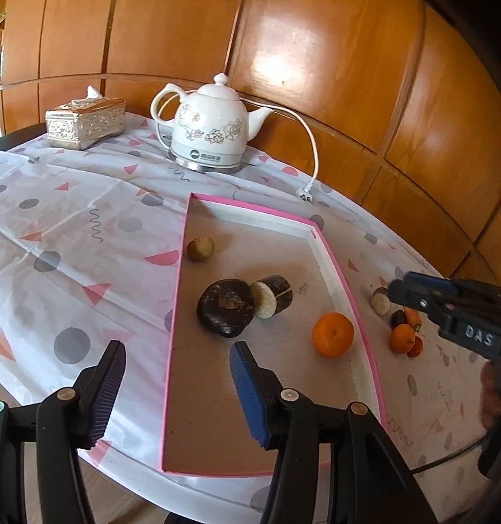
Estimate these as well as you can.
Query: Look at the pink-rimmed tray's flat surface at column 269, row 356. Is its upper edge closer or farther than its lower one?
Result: Farther
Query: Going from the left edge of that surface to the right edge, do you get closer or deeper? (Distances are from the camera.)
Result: Deeper
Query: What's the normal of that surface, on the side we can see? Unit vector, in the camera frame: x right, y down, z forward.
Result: (0.35, -0.71, -0.62)
